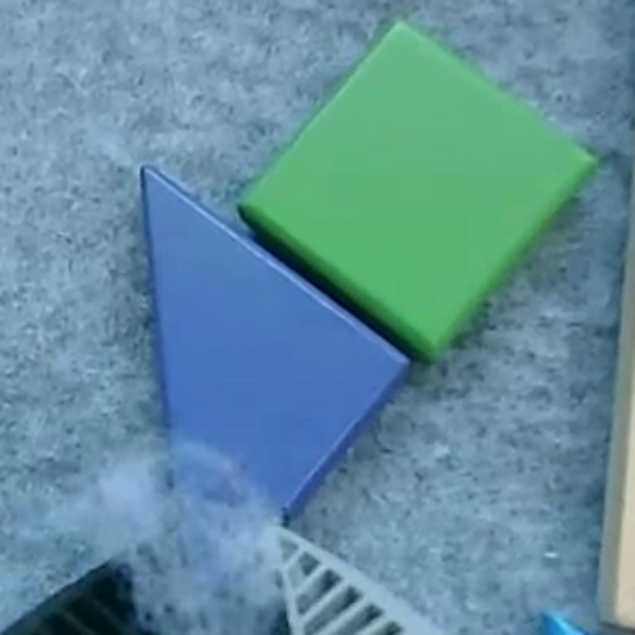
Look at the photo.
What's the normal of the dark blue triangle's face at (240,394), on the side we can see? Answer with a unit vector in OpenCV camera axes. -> x=0.04, y=-0.30, z=-0.95
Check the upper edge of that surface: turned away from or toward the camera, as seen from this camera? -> Away.
